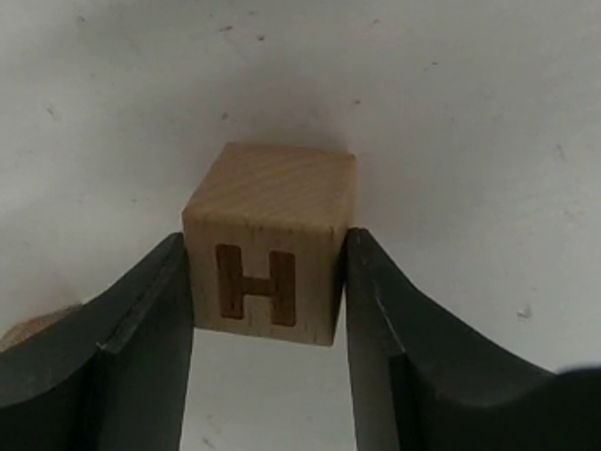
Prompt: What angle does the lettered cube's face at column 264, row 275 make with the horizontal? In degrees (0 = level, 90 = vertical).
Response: 4°.

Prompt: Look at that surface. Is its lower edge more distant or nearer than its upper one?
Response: More distant.

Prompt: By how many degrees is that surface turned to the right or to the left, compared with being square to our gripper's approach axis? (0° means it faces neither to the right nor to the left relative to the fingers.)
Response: 11° left.

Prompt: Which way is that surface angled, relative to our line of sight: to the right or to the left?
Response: Left.

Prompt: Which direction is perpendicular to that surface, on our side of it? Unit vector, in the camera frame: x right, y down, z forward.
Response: x=-0.16, y=0.51, z=-0.85

